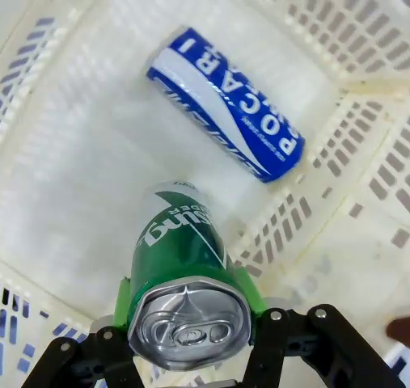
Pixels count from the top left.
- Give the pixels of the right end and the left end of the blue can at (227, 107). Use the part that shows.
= (288, 171) and (162, 48)
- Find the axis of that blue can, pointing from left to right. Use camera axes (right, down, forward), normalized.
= (0.71, 0.63, 0.32)
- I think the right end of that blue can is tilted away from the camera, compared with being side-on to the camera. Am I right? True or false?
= true
